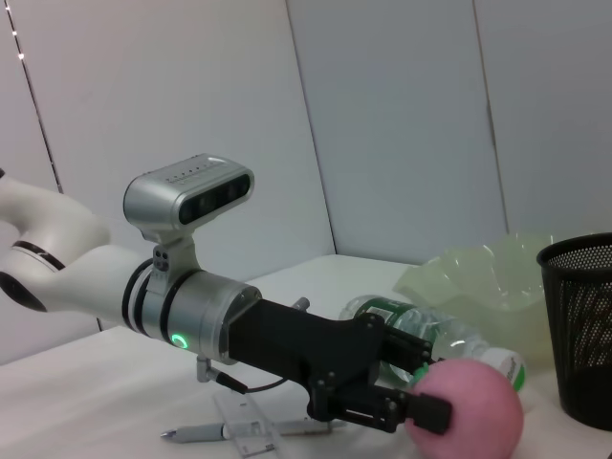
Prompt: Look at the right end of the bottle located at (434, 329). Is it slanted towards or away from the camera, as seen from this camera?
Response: towards the camera

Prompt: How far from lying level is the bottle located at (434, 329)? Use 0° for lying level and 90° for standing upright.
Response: 9°

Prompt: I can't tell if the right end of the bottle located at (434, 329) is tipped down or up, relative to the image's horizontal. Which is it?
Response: down

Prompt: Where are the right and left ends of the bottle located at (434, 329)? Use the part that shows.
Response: (528, 371) and (349, 291)

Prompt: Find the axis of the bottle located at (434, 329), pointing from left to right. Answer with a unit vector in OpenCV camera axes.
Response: x=0.54, y=0.18, z=-0.82

